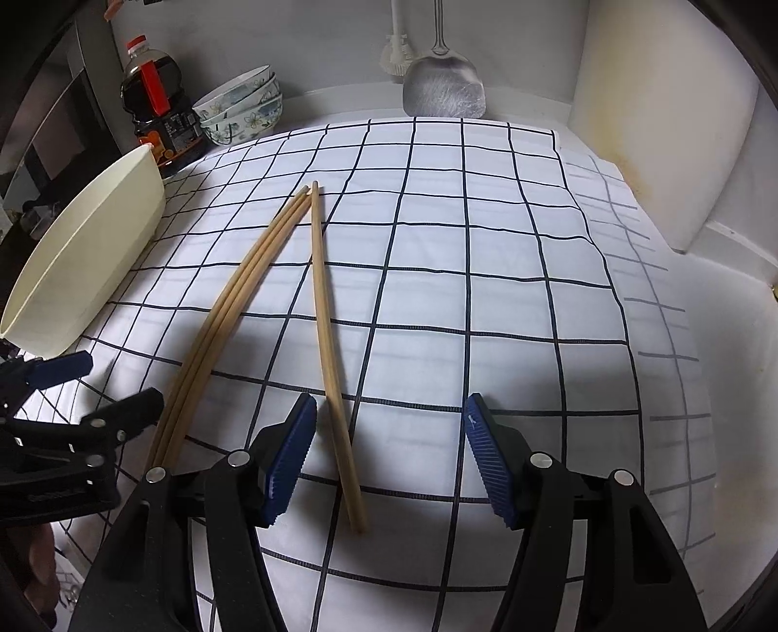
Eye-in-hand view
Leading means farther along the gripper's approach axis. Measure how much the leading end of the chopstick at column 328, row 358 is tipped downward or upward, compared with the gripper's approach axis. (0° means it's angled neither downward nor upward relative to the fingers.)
43 deg up.
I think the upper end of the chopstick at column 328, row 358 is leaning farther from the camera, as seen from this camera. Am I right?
Yep.
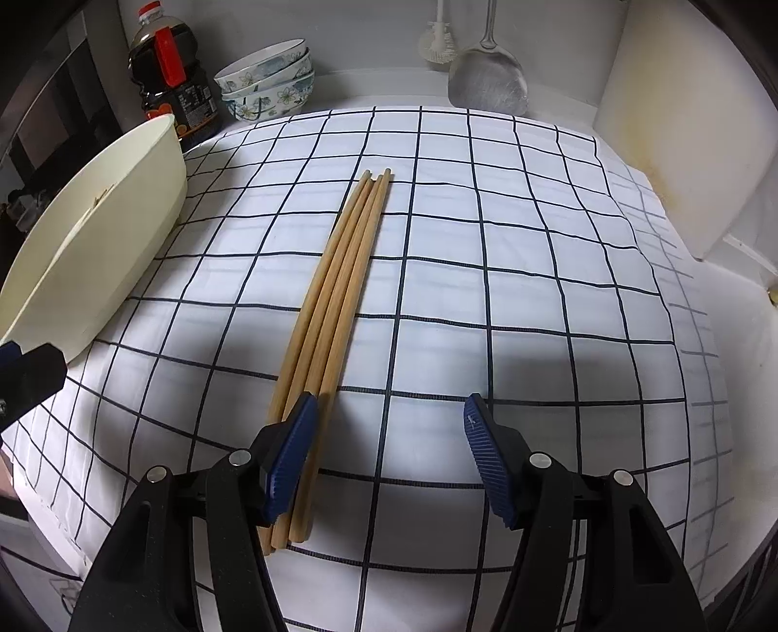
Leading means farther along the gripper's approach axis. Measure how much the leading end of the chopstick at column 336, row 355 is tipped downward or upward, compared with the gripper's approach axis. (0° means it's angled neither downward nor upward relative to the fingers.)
48 deg up.
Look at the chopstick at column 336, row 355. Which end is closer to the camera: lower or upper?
Lower.
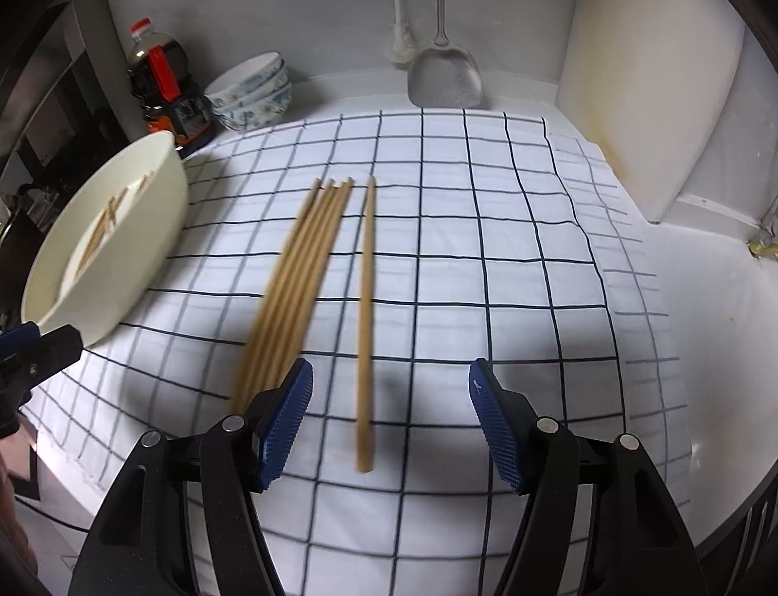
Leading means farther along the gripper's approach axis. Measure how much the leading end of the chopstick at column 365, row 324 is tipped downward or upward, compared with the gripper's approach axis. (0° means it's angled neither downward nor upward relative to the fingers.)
45 deg up.
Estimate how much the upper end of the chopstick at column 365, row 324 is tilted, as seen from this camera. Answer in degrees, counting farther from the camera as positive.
33
